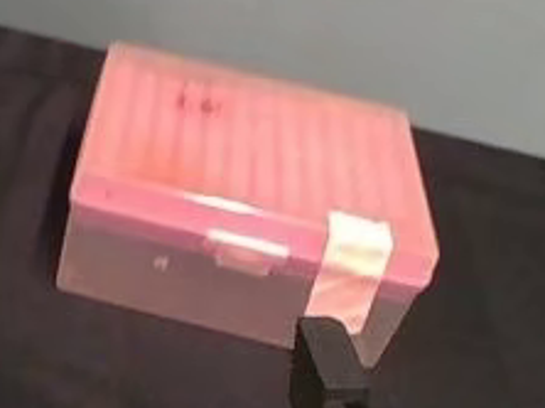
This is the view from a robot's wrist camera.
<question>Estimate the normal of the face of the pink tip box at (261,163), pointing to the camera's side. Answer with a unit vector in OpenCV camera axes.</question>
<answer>[0.30, -0.74, -0.61]</answer>
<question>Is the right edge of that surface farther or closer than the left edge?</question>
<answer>Farther</answer>
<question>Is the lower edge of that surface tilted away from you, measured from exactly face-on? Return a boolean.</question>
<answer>False</answer>
